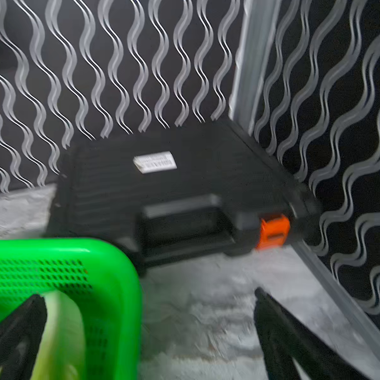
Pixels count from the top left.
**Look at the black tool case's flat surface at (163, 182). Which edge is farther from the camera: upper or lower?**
upper

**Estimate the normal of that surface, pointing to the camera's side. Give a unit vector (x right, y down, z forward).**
(0.03, -0.75, -0.66)

